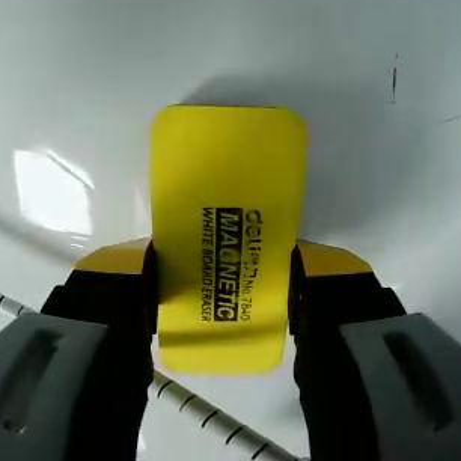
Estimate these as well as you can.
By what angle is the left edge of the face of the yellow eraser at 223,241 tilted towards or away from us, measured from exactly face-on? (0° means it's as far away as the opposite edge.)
2° towards us

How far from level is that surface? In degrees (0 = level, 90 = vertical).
4°

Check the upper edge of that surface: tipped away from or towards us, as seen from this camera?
towards us

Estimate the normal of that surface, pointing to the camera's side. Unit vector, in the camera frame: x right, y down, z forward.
x=0.05, y=0.34, z=-0.94

